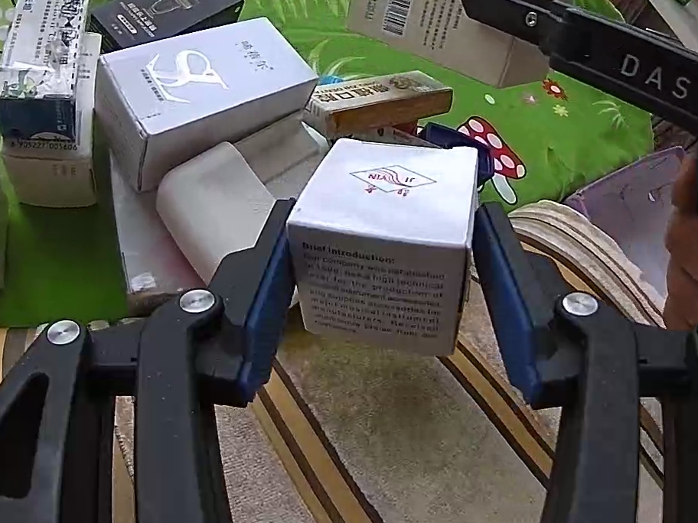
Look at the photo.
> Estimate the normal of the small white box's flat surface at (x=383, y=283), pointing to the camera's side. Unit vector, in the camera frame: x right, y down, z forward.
x=-0.24, y=0.68, z=-0.69
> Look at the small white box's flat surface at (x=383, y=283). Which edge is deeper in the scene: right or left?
The left edge.
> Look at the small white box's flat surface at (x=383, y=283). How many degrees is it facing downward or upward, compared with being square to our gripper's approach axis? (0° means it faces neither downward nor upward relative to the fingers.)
Downward by 8 deg.
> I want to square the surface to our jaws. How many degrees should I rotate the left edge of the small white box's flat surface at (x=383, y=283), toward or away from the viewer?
Turn it toward the viewer by 11 deg.
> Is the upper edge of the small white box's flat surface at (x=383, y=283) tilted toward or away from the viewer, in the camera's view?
Toward the viewer.
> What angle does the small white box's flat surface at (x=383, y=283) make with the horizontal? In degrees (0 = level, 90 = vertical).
76 deg.
